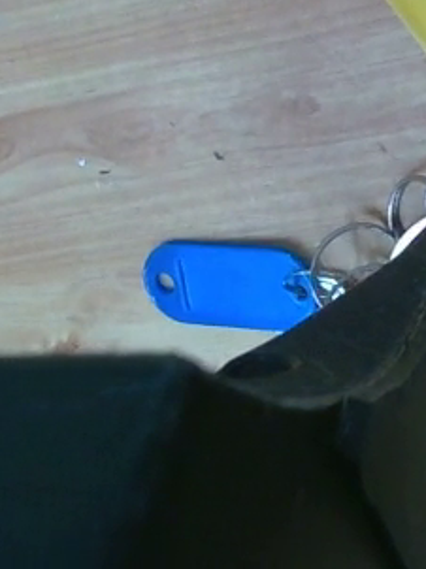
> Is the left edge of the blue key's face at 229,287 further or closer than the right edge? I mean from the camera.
Further.
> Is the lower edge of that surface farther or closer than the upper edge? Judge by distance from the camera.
Farther.
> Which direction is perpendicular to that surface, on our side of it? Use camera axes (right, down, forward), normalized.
(-0.55, 0.43, -0.72)
